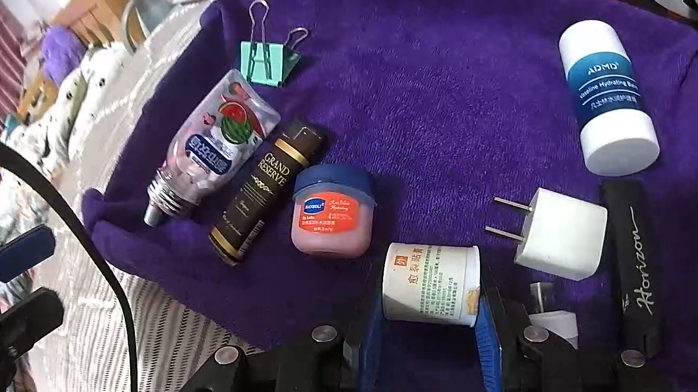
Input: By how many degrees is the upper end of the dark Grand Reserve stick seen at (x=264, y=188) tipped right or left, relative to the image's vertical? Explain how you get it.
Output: Ends: upper (x=313, y=120); lower (x=221, y=259)
Result: 33° right
